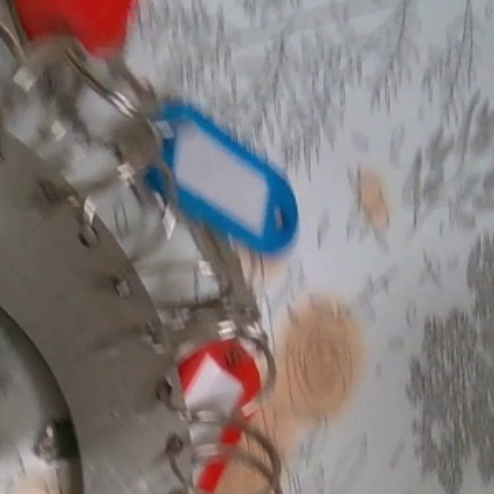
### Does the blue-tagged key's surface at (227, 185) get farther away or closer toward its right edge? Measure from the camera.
farther away

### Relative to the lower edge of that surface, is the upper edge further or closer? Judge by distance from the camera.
further

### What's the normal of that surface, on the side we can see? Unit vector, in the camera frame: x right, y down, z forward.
[0.70, -0.16, -0.70]

